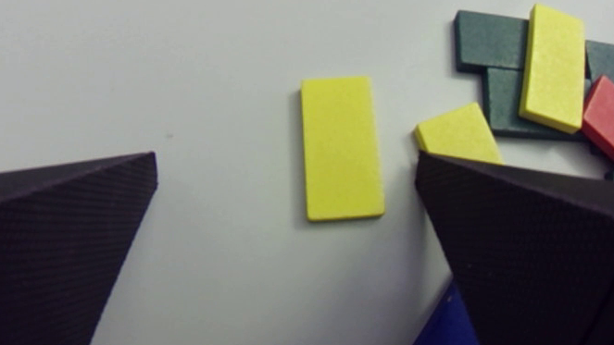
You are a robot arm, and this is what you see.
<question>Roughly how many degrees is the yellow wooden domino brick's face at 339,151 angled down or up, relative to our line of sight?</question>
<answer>14 degrees up.</answer>
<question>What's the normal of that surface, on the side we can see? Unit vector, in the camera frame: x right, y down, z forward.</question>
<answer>[-0.02, -0.20, -0.98]</answer>
